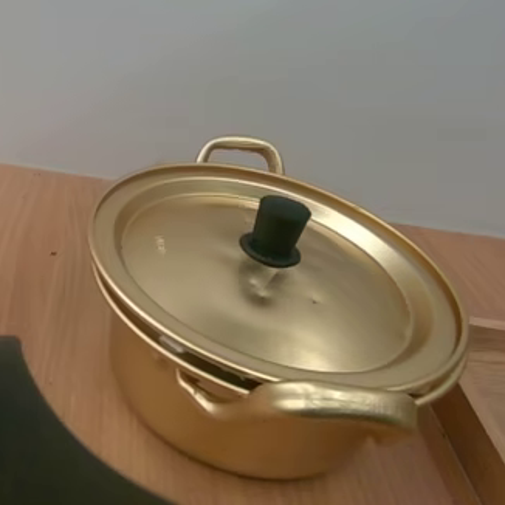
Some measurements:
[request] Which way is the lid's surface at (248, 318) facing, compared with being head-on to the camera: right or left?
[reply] right
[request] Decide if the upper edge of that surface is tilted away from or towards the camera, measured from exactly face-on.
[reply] away from the camera
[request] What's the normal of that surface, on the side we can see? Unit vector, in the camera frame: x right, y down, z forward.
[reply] [0.27, -0.82, -0.50]
